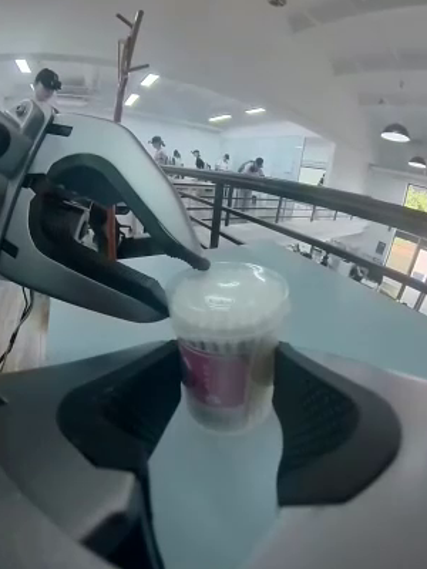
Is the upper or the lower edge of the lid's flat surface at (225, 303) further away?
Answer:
the upper edge
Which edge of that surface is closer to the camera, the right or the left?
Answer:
the right edge
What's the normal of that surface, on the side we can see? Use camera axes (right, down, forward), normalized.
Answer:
(-0.11, -0.85, -0.51)
